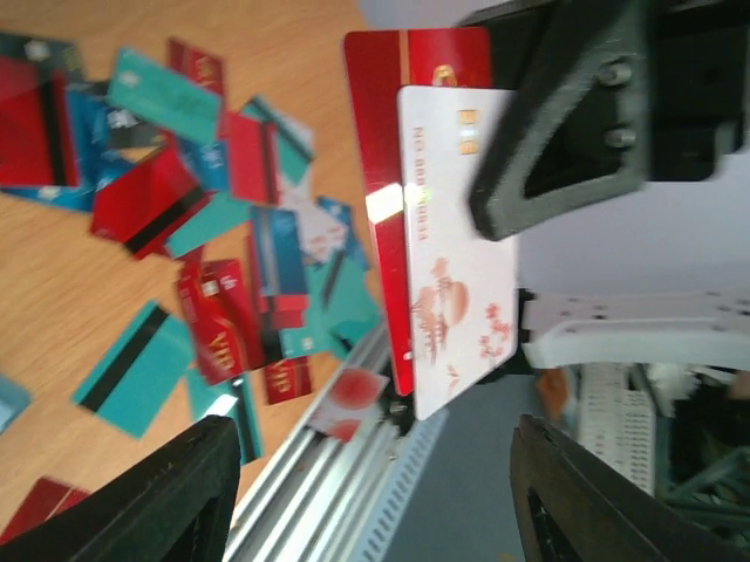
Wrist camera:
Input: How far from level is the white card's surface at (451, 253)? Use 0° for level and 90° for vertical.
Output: 19 deg
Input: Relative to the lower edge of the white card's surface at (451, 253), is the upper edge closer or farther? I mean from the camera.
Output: Closer
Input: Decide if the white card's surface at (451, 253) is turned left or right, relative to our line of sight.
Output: Right
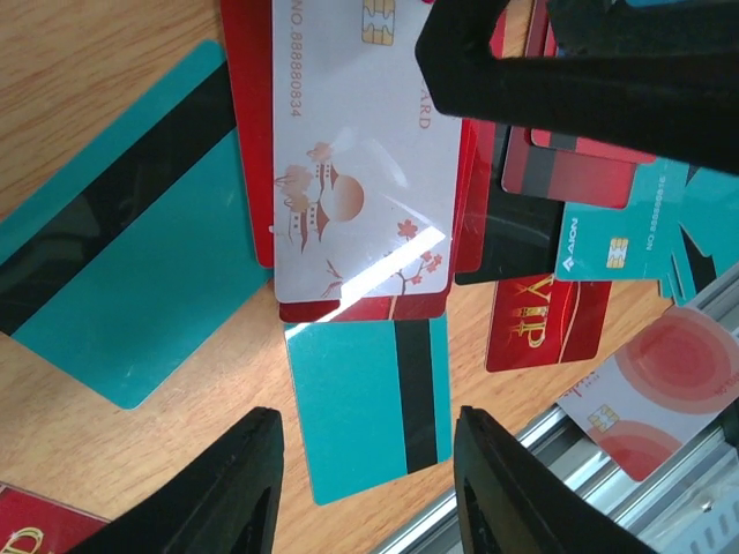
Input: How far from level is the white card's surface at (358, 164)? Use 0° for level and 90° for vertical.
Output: 2 deg
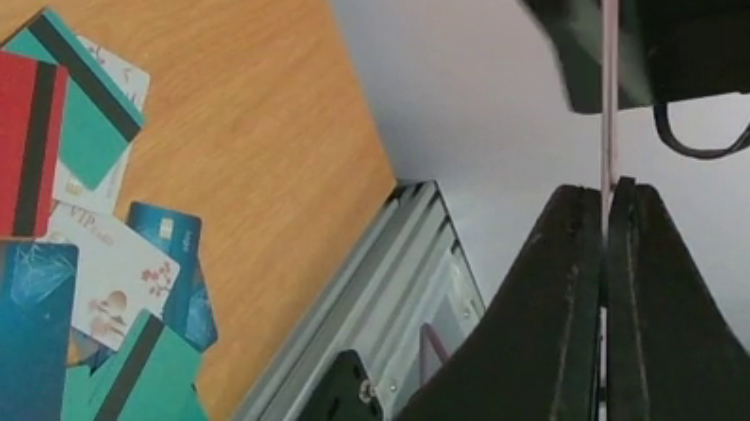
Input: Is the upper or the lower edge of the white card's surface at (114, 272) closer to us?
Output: The lower edge
